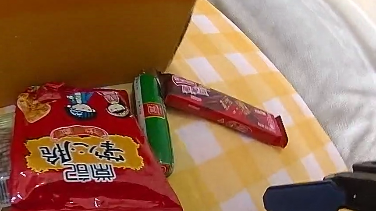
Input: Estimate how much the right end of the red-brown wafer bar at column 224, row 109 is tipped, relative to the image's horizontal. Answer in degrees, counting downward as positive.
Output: 22
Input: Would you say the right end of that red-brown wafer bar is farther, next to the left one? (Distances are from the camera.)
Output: yes
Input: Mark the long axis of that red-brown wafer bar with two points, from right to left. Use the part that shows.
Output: column 288, row 139 and column 156, row 85
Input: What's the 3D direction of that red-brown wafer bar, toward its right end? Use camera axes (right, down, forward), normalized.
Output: x=0.90, y=0.29, z=0.33
